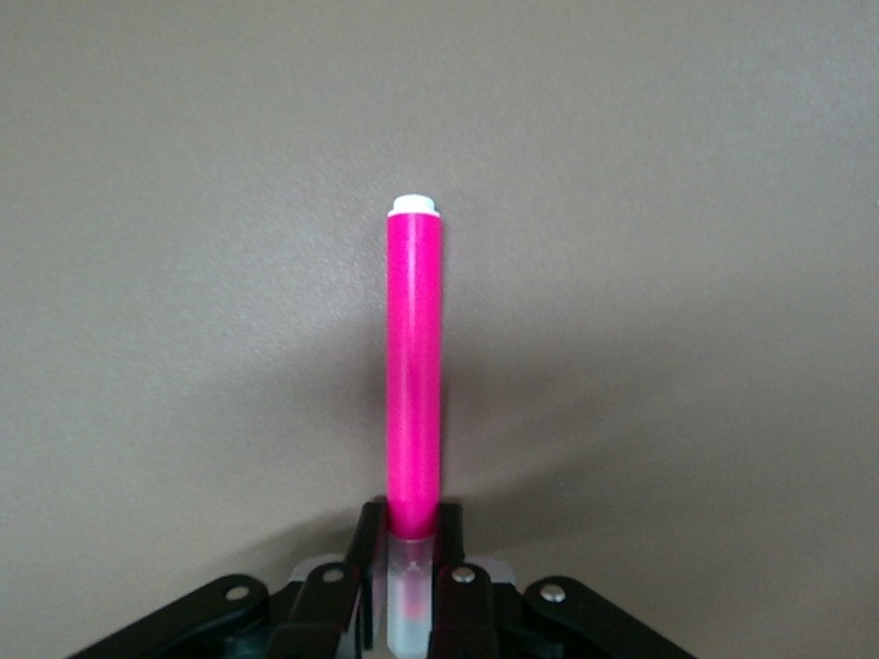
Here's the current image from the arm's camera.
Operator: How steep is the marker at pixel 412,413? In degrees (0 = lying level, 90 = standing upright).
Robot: 7°
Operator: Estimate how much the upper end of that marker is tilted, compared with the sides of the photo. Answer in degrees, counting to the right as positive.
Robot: 0
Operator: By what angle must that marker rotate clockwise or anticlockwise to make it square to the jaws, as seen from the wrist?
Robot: turn it anticlockwise by 2°
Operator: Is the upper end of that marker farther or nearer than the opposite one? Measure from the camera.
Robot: nearer
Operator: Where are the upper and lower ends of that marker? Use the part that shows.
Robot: 414,195 and 410,658
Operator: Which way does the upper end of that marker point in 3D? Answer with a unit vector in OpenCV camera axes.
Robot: [0.01, -0.99, -0.13]
